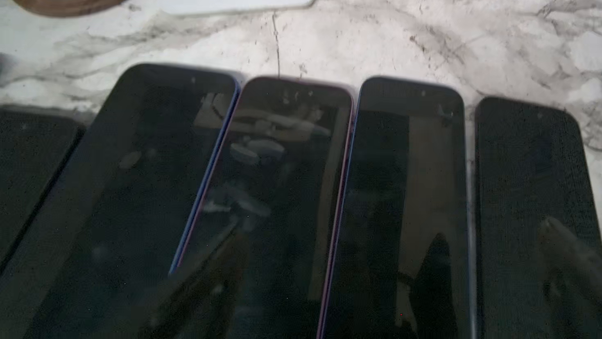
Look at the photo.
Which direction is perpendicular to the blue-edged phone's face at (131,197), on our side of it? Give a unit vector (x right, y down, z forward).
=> (-0.15, -0.23, -0.96)
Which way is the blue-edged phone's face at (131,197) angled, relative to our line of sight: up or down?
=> up
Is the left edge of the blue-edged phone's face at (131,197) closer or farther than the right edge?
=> farther
